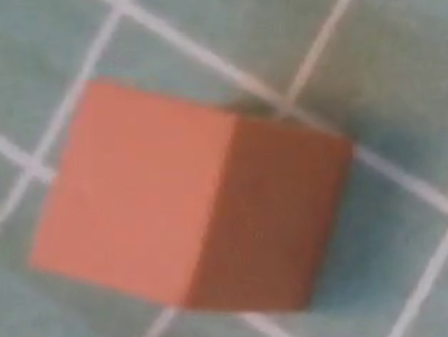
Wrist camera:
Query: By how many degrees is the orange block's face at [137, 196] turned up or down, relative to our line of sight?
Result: up by 11 degrees
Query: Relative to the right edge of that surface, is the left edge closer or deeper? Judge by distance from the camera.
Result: deeper
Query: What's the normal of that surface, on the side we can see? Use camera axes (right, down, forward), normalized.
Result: (-0.67, -0.15, -0.73)
